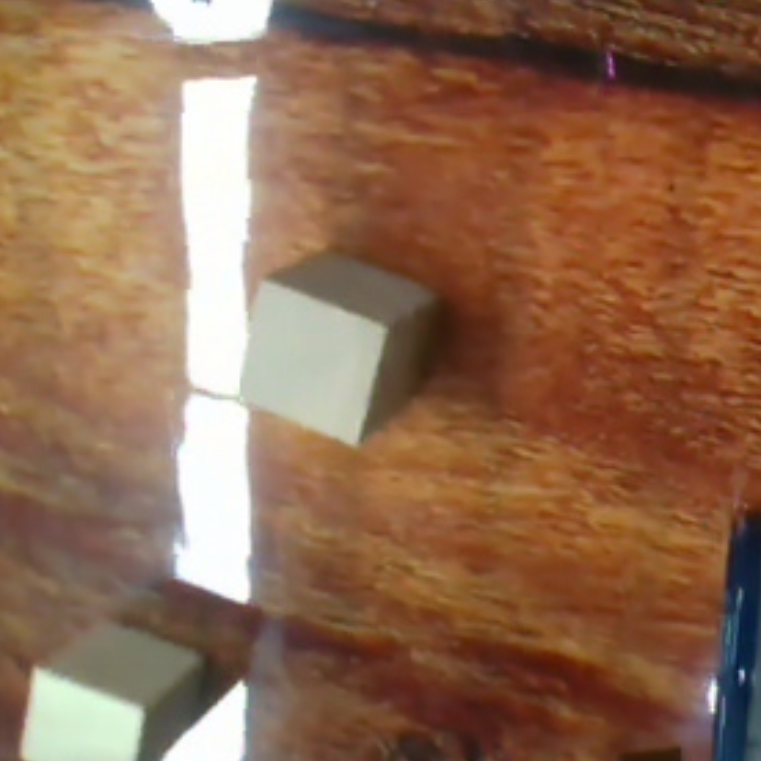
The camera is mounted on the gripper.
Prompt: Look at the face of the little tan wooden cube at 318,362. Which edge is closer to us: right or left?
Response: the right edge

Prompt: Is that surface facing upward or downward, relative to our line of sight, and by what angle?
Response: downward by 18°

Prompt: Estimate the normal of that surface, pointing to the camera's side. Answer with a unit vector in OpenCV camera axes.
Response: x=-0.41, y=0.29, z=-0.87

